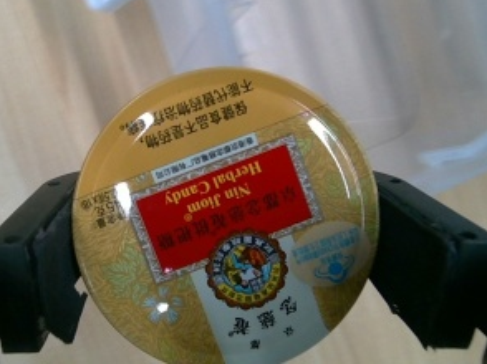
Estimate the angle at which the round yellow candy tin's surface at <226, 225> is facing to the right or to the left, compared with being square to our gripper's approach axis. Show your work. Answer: Normal (right, down, forward): x=0.18, y=0.10, z=-0.98
Fingers: x=-0.15, y=-0.35, z=0.92
Result: 1 degree right
